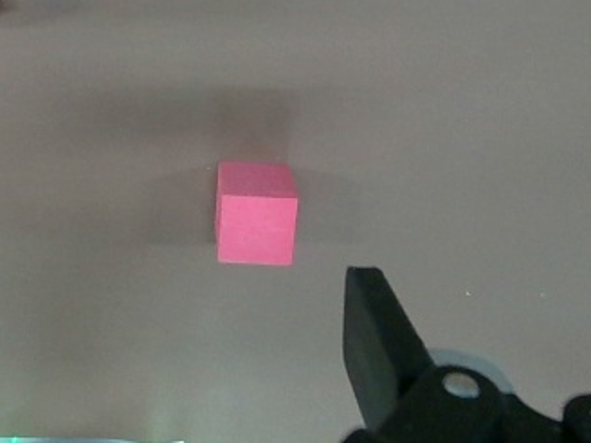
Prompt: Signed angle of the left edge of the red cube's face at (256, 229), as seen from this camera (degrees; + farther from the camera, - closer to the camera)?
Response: -3

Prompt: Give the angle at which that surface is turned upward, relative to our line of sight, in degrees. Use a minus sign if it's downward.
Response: -31

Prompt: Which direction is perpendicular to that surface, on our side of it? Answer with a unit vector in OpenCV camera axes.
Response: (0.09, 0.51, -0.86)

